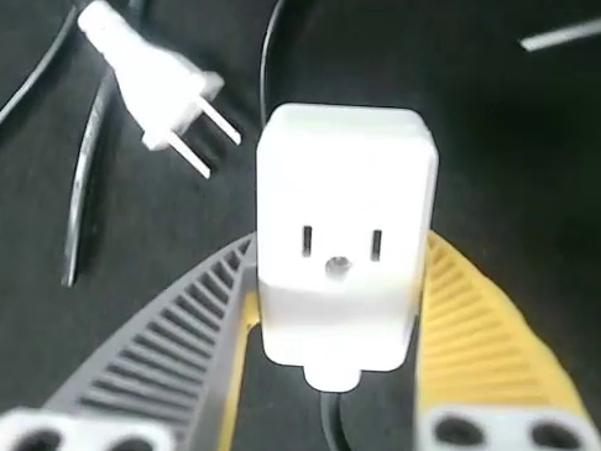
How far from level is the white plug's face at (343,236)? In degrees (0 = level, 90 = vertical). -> 10°
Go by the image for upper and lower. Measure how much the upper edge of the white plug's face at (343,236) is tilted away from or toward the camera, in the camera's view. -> toward by 27°
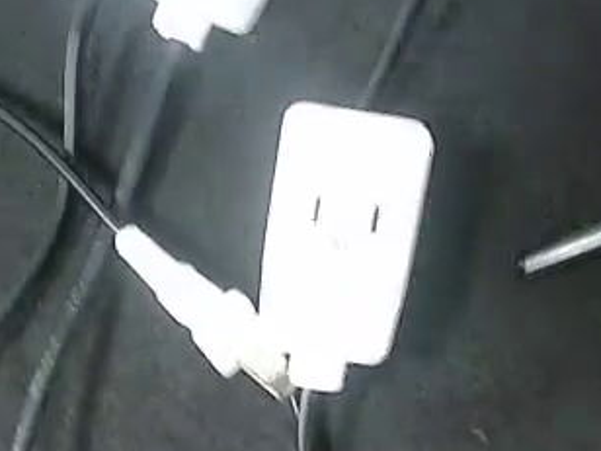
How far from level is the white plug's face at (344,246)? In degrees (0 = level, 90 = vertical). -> 16°
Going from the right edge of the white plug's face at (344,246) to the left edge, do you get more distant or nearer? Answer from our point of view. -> more distant
